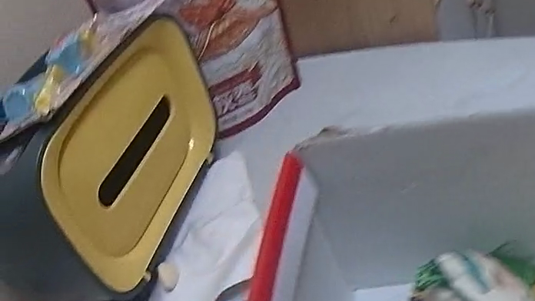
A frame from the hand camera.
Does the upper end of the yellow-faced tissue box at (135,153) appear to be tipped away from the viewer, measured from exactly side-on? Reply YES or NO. YES
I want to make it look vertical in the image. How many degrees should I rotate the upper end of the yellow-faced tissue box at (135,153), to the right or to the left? Turn it left by 33°
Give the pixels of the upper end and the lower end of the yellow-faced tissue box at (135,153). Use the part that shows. (170,101) and (103,206)
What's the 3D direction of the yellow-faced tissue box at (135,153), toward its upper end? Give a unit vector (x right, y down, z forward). [0.35, -0.66, 0.67]
